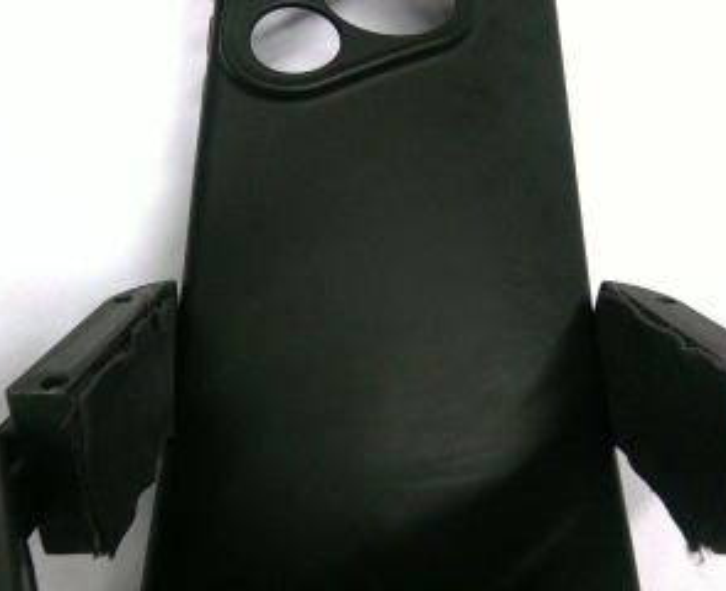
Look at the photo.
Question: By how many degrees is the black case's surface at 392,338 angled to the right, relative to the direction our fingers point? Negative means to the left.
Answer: 0

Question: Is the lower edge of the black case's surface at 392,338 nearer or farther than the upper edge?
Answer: Nearer

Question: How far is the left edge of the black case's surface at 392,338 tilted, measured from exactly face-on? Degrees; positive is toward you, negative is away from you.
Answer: 6

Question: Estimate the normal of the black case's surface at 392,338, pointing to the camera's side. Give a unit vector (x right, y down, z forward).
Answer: (0.04, -0.28, -0.96)

